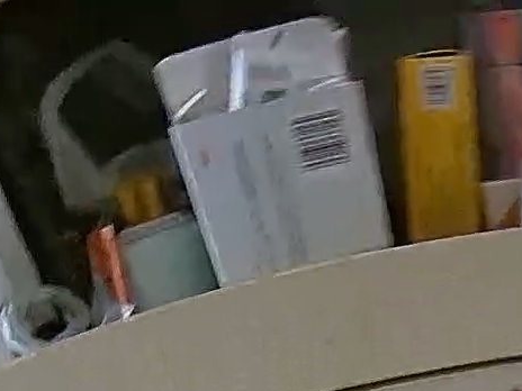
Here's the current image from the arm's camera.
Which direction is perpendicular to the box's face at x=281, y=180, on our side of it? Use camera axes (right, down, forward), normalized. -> [-0.05, 0.28, -0.96]
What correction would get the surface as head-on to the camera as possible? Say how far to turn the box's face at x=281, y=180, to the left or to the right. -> Turn it 2° to the right.
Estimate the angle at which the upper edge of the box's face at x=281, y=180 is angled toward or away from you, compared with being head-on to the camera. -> 15° toward me.
